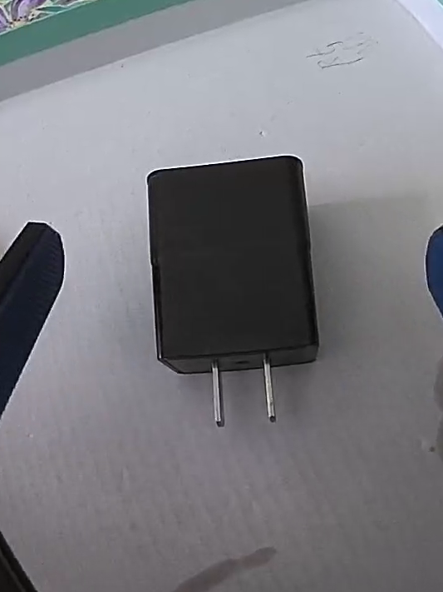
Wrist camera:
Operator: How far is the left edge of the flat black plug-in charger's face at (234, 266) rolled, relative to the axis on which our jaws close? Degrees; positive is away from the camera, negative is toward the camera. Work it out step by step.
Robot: Normal (right, down, forward): x=-0.12, y=-0.19, z=-0.97
Line between the fingertips: x=1.00, y=0.01, z=-0.03
Result: 5
